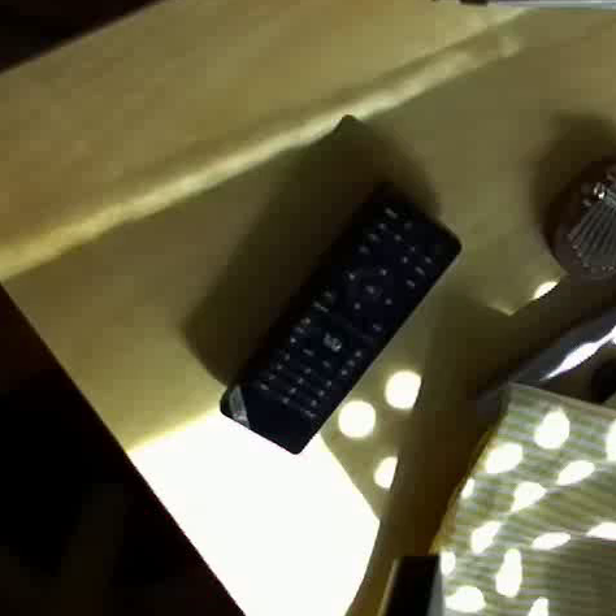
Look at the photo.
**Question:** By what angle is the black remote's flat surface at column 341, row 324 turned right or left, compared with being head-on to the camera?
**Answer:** right by 3°

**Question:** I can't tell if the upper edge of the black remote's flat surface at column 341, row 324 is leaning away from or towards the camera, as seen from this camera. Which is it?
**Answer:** towards

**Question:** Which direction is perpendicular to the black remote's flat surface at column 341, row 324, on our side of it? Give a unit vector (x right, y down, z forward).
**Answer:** [0.02, 0.35, -0.94]

